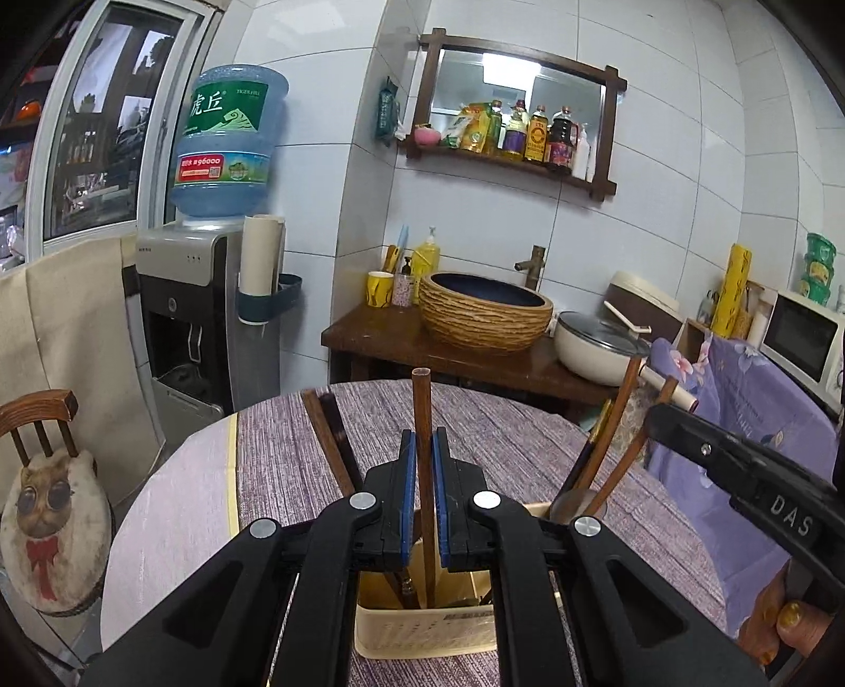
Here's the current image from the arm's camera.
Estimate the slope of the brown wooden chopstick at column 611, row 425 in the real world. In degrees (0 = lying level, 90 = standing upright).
71 degrees
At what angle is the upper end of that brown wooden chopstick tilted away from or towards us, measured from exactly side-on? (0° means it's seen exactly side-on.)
towards by 6 degrees
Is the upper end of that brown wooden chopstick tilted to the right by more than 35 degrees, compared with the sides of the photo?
no
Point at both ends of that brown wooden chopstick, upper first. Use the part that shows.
column 637, row 357 and column 579, row 490
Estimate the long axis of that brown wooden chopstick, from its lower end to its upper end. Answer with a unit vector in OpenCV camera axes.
x=0.33, y=-0.94, z=-0.09
